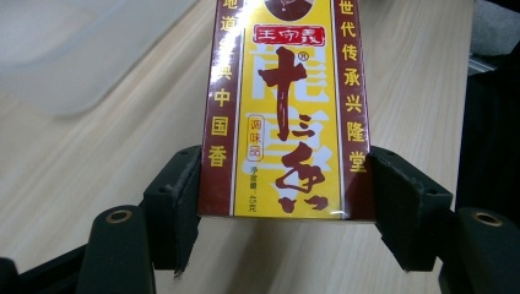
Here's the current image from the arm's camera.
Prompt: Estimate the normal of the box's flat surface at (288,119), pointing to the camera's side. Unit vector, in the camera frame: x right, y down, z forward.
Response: [-0.01, -0.29, -0.96]

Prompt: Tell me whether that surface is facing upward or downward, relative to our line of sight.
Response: Up

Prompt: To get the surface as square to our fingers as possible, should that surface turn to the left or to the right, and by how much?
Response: 0°

